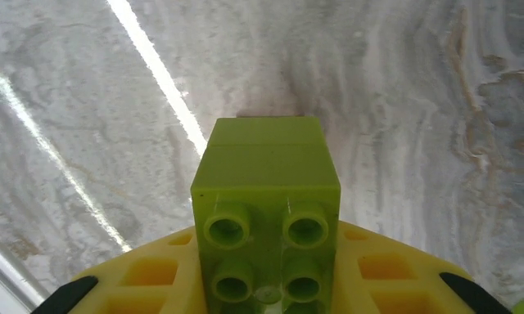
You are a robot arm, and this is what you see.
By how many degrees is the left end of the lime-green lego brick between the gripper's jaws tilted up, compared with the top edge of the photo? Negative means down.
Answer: -1
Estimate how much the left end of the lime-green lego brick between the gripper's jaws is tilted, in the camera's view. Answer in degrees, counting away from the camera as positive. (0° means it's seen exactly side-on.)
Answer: 0
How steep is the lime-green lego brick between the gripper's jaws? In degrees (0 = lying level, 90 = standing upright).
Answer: 4 degrees
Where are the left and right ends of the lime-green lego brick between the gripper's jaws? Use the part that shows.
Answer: <208, 133> and <324, 130>
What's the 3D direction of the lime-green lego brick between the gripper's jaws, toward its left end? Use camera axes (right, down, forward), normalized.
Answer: (-1.00, 0.02, 0.02)
